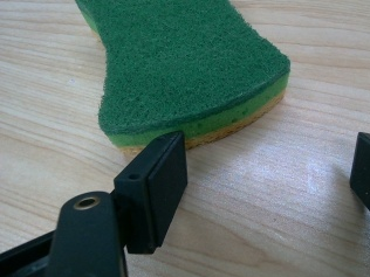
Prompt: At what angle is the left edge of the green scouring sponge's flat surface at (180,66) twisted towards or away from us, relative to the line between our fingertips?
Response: 0 degrees

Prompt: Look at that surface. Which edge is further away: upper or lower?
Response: Upper

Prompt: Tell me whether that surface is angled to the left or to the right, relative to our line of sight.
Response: Left

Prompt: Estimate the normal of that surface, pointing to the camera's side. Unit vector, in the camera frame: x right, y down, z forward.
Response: x=-0.21, y=-0.45, z=-0.87

